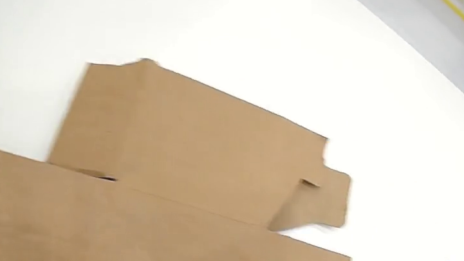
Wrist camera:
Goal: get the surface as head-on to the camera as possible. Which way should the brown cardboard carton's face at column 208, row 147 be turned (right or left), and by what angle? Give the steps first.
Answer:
Normal (right, down, forward): x=0.28, y=-0.53, z=-0.80
Result: turn it left by 14 deg
